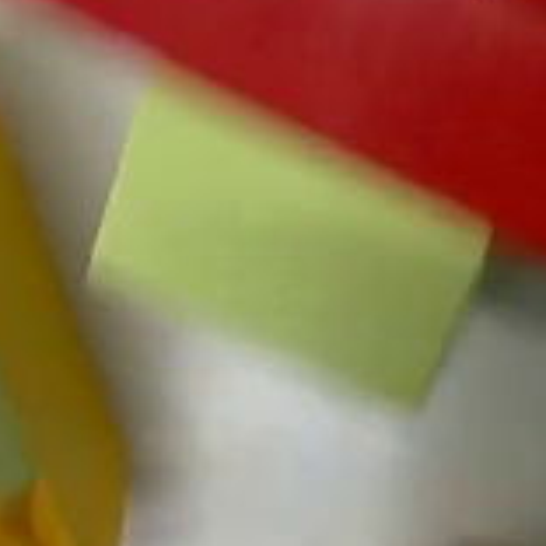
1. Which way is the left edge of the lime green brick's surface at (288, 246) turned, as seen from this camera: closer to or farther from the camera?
Farther.
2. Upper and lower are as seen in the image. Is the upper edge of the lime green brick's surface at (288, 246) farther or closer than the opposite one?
Closer.
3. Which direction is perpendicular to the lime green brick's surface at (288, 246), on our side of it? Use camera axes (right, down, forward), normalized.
x=-0.32, y=0.28, z=-0.91
